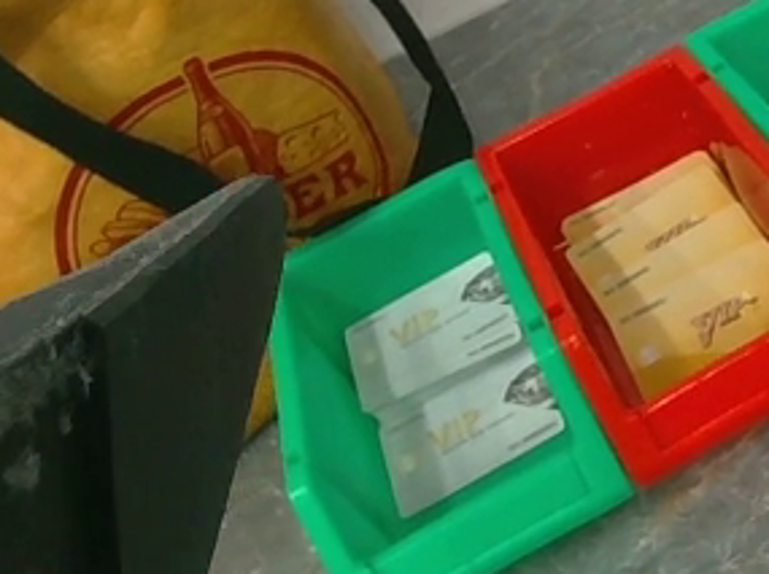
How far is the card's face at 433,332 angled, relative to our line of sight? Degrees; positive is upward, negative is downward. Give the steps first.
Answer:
Normal (right, down, forward): x=-0.43, y=-0.52, z=-0.74
Result: 32
